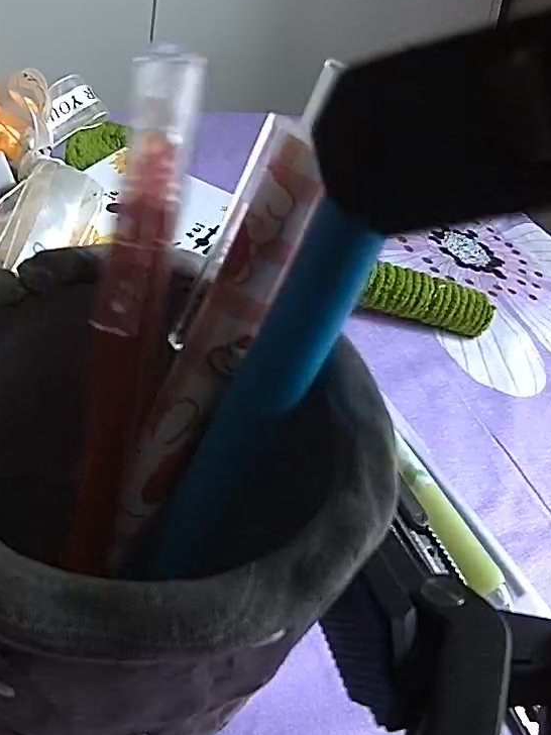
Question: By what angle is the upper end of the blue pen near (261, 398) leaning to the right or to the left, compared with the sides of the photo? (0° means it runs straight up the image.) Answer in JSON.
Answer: {"direction": "right", "degrees": 29}

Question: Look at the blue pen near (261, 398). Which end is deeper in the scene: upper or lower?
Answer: the lower end

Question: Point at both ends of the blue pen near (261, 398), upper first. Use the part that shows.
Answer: (356, 213) and (155, 577)

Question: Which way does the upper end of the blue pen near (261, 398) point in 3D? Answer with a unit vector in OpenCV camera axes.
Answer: x=0.44, y=-0.82, z=-0.37

